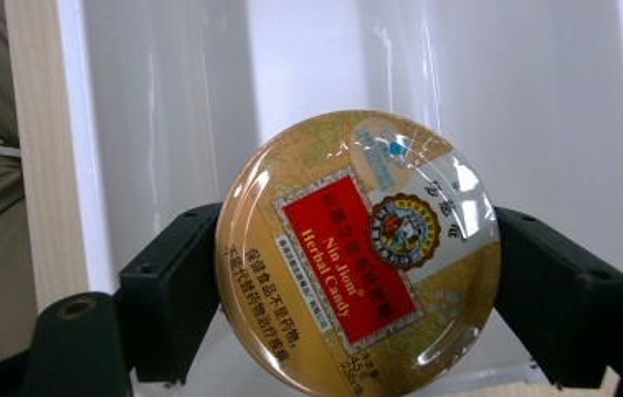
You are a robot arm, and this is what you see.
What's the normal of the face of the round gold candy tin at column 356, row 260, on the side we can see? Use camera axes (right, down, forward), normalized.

[0.02, -0.03, -1.00]

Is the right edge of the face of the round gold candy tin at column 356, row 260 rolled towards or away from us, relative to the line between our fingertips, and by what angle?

2 degrees away

